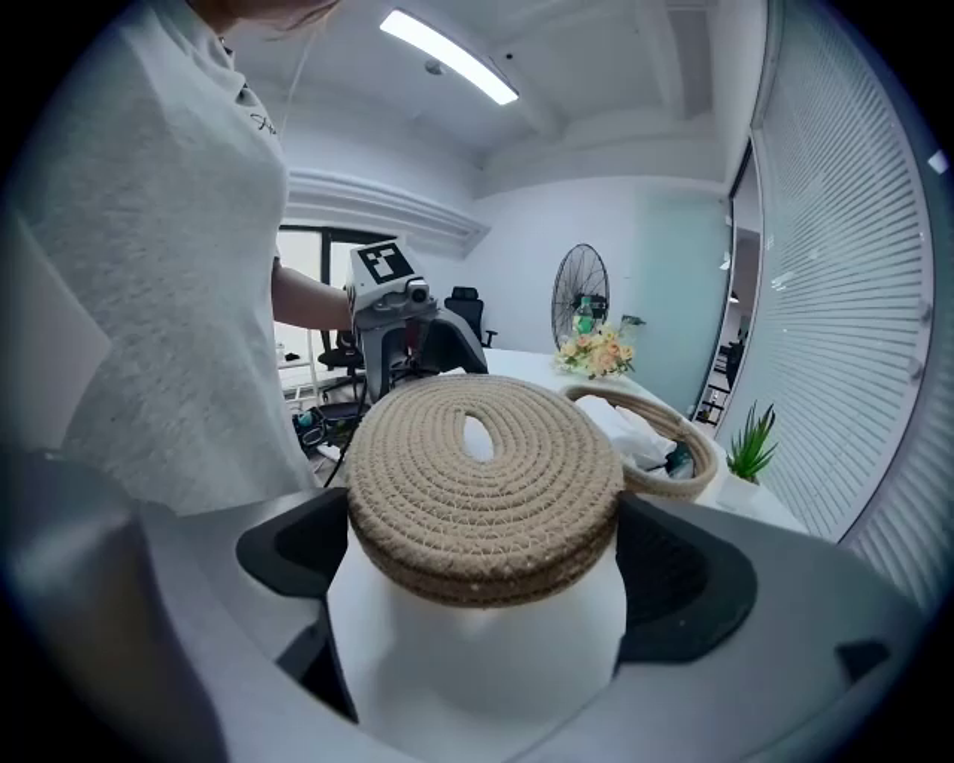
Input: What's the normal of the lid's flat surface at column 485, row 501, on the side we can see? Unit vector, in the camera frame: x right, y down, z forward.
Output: (0.00, -0.86, -0.51)
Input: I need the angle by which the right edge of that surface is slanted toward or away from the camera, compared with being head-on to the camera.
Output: away by 1 deg
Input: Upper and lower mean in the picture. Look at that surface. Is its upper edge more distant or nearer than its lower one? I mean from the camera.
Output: more distant
